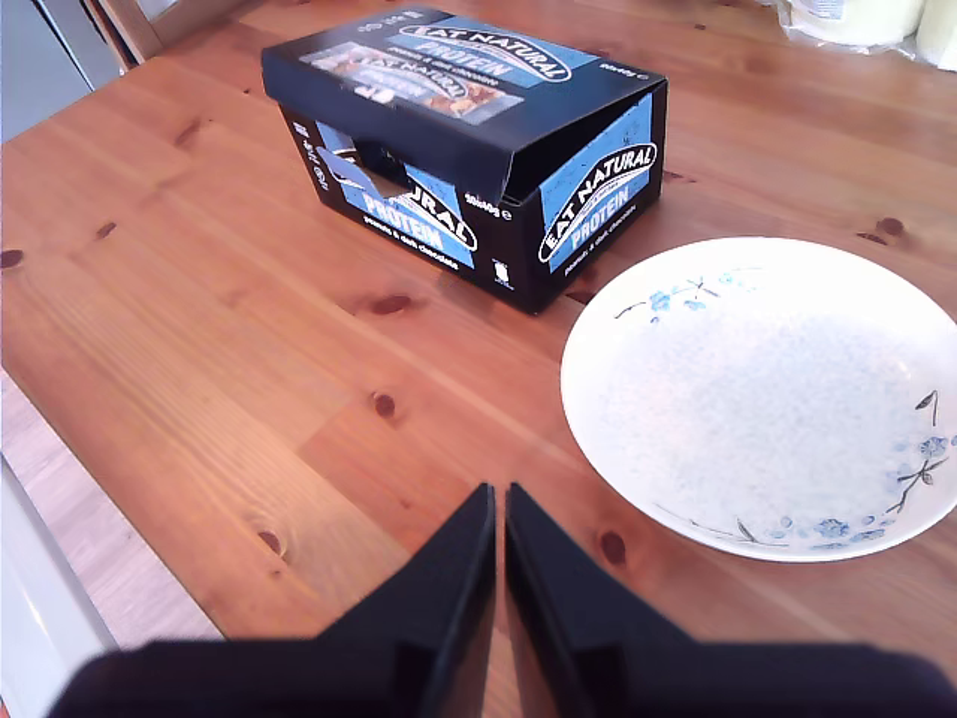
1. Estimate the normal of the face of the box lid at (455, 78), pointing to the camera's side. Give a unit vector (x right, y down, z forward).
(-0.03, -0.72, -0.70)
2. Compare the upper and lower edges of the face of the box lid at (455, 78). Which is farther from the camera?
the upper edge
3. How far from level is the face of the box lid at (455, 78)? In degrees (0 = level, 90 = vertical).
11°
